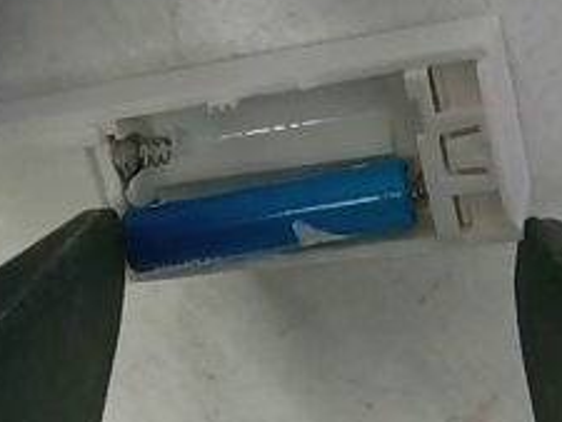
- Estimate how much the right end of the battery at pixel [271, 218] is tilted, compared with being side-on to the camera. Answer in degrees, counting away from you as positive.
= -13
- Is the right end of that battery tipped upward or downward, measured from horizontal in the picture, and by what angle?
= Upward by 10°.
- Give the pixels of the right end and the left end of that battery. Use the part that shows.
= [413, 194] and [125, 242]
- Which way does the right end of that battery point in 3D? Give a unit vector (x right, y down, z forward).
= (0.97, -0.16, -0.20)
